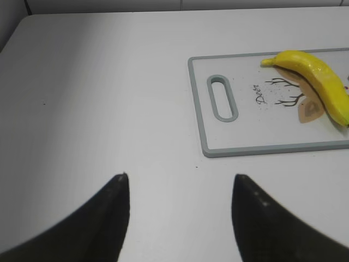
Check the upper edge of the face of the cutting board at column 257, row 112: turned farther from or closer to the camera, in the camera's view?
farther
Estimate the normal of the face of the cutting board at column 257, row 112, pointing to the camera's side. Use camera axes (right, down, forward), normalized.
[-0.02, -0.60, -0.80]
